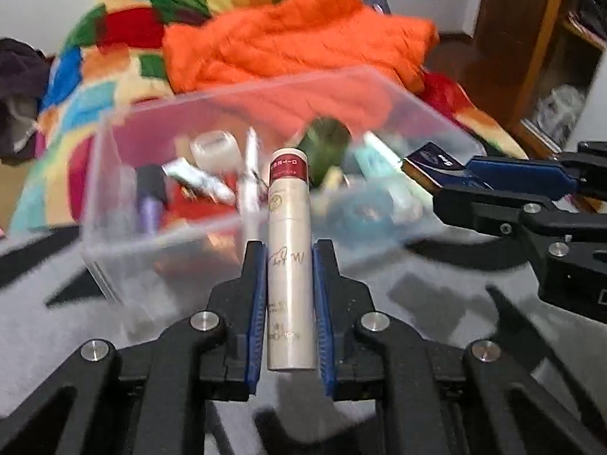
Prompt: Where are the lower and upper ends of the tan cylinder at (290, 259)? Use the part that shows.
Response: (291, 369) and (288, 148)

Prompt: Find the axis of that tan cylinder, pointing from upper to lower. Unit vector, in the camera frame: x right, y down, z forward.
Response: [0.03, 0.88, -0.47]

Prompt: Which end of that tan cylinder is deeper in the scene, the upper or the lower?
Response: Upper

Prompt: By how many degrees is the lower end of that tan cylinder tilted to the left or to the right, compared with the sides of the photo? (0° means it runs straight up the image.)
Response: Right by 1°

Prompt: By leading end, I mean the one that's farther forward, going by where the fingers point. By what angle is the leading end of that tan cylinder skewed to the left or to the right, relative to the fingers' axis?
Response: Left by 1°

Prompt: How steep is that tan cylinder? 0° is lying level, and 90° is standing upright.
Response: 14°

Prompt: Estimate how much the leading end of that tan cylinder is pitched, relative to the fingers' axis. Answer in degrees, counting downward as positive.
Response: -36

